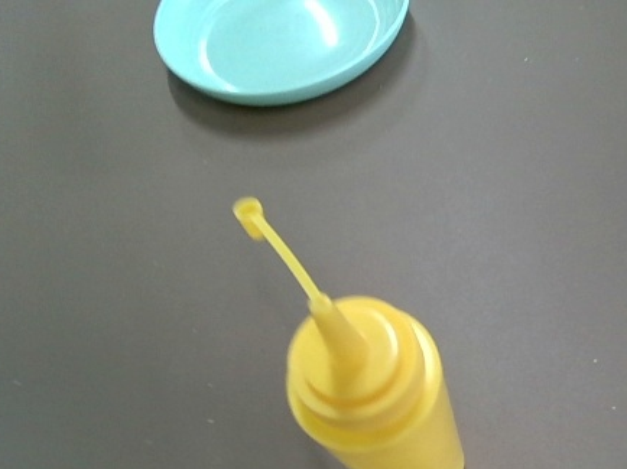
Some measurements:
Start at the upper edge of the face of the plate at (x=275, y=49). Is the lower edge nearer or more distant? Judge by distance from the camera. nearer
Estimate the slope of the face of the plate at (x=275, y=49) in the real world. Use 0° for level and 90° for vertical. 2 deg
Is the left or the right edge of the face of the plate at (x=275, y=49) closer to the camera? right
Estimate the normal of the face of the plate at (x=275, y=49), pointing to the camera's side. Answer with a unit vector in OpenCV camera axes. x=-0.28, y=-0.59, z=-0.75
